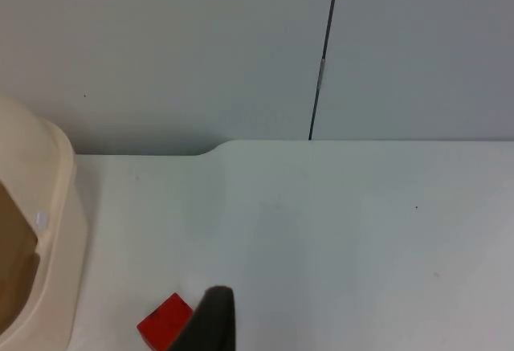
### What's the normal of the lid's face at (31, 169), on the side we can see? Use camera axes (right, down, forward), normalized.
[0.97, -0.24, -0.06]

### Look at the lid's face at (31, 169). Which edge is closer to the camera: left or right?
Left

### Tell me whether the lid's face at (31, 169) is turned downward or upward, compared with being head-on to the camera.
Up

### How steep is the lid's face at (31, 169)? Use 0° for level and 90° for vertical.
77°

